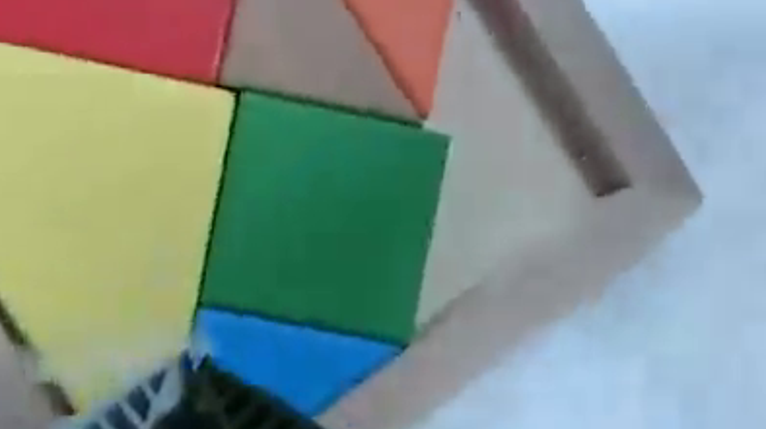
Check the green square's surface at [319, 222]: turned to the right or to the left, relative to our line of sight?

Right.

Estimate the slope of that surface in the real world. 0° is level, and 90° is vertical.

4 degrees.

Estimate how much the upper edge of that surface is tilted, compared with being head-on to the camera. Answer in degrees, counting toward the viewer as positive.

-1

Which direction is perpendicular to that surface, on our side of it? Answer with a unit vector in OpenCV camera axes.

(0.29, -0.02, -0.96)

